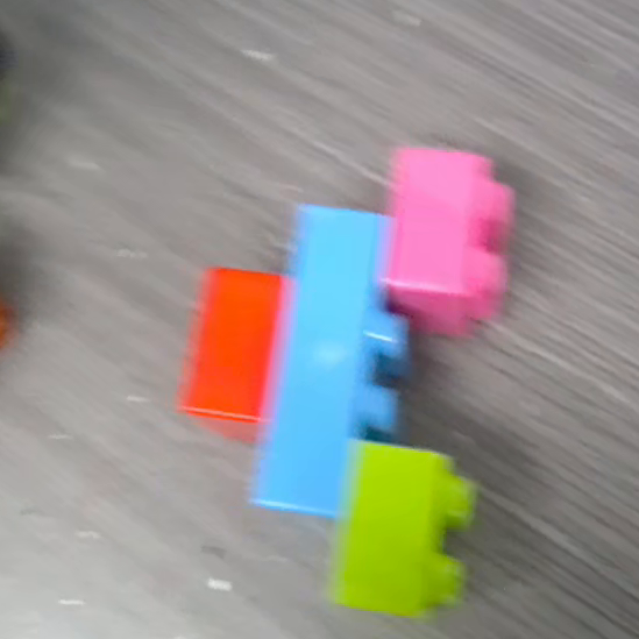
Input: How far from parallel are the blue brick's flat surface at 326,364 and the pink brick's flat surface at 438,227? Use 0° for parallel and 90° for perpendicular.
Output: 1 degree
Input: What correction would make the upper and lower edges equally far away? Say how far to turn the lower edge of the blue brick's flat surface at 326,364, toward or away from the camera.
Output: Turn it 16 degrees away from the camera
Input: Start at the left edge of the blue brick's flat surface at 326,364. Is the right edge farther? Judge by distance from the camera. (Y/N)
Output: N
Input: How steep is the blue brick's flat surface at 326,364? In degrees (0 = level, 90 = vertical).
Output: 2 degrees
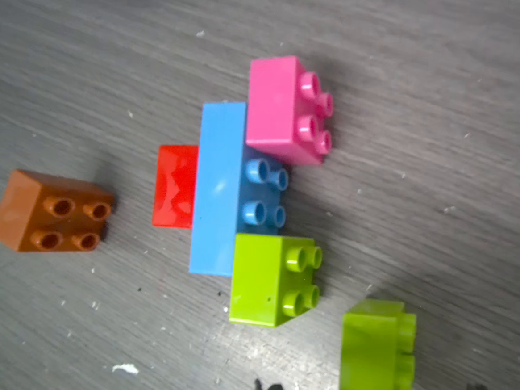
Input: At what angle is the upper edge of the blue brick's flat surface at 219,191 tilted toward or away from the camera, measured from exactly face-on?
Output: 12 degrees away
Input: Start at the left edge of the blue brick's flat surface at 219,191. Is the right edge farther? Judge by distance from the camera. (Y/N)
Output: N
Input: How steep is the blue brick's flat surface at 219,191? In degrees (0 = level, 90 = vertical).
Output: 1 degree
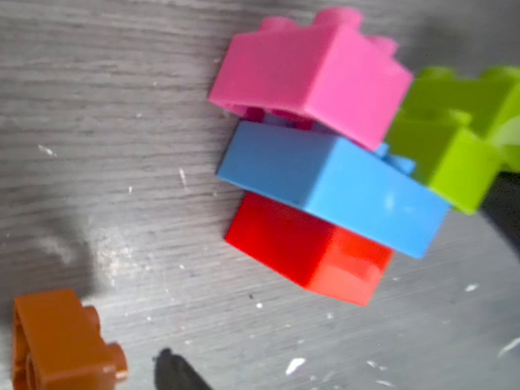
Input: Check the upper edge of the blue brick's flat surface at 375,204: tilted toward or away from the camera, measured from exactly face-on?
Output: Toward
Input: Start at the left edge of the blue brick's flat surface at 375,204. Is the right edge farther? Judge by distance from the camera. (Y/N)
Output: Y
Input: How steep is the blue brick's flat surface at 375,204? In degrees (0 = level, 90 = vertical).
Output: 3 degrees
